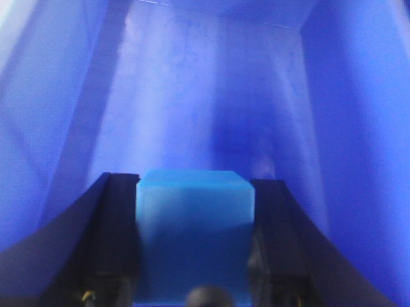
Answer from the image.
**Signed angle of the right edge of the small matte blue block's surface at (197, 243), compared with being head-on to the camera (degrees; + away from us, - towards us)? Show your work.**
Normal (right, down, forward): (0.12, 0.21, -0.97)
Result: 6

